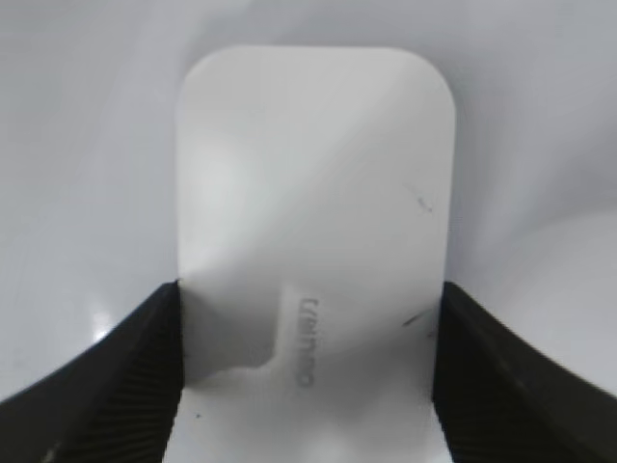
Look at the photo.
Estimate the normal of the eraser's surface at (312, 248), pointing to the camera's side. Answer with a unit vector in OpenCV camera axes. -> x=-0.06, y=0.18, z=-0.98
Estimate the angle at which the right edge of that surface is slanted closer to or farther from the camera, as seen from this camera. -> Closer to the camera by 3°
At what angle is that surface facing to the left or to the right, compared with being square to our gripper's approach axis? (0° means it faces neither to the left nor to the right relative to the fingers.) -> To the left by 5°
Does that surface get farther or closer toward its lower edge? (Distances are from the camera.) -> Farther
